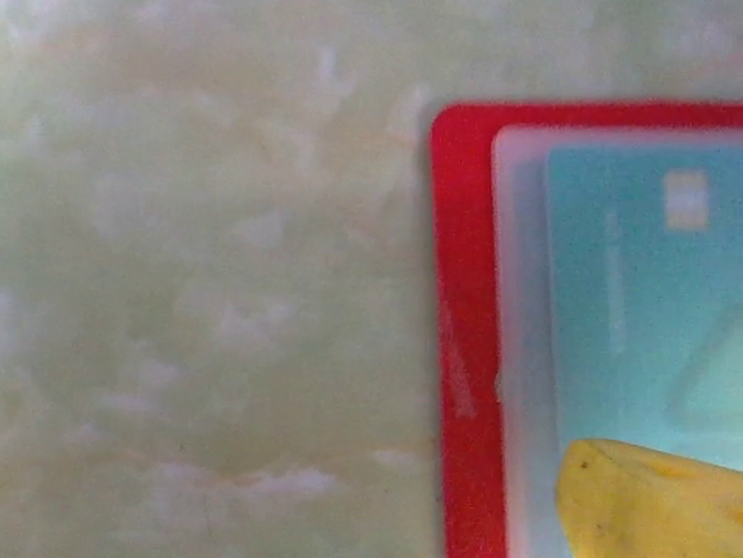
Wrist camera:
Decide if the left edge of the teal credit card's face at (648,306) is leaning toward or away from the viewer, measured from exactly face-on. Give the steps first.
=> Normal (right, down, forward): [0.13, -0.05, -0.99]
Result: toward
